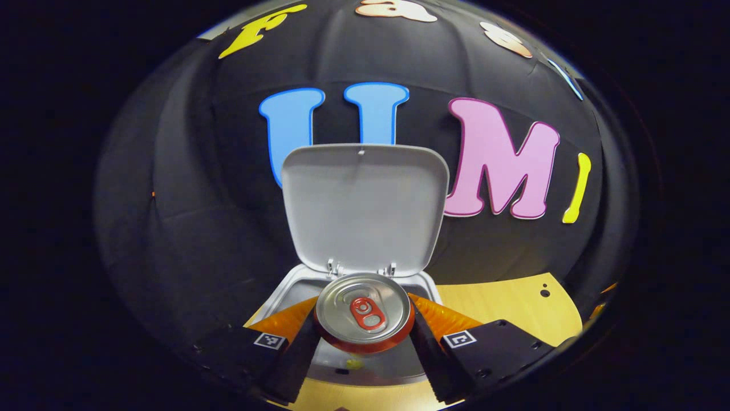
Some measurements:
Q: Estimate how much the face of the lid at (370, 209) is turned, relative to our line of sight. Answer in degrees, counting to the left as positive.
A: 3
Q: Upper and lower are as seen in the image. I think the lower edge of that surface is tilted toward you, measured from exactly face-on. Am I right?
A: No
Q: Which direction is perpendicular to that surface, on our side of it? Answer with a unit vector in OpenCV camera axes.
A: [-0.07, 0.40, -0.91]
